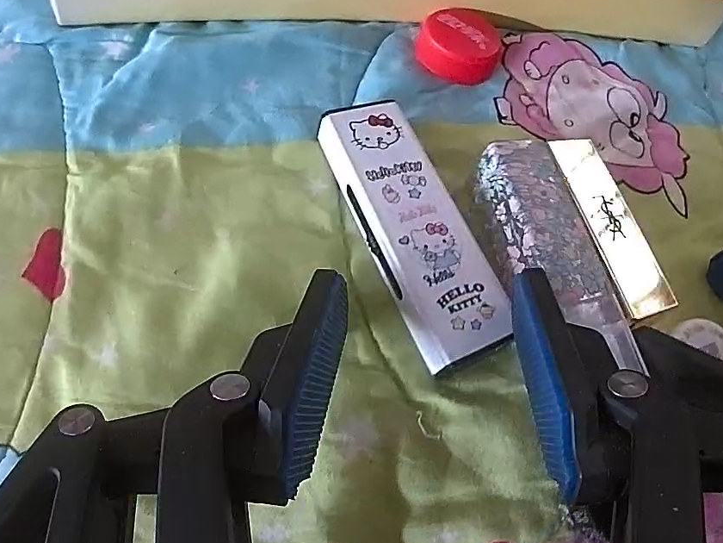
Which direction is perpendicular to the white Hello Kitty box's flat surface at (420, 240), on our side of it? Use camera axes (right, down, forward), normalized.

(0.09, -0.39, -0.92)

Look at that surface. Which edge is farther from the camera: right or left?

The right edge.

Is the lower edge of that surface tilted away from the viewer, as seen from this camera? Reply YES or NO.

NO

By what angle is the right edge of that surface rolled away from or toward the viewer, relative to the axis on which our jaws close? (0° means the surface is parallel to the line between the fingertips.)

11° away from the viewer.

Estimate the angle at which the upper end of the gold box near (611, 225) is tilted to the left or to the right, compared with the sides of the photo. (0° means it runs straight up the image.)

26° to the left.

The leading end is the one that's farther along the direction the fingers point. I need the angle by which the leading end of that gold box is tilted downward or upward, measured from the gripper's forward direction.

40° upward.

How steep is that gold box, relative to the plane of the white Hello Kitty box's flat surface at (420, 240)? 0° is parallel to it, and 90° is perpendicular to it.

1°.

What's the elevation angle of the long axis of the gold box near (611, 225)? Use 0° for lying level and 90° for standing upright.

0°.

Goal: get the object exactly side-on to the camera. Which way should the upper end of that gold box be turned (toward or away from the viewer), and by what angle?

Turn it 18° toward the viewer.

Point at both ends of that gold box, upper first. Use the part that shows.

(565, 133) and (654, 317)

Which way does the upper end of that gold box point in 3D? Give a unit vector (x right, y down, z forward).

(-0.22, -0.90, 0.38)

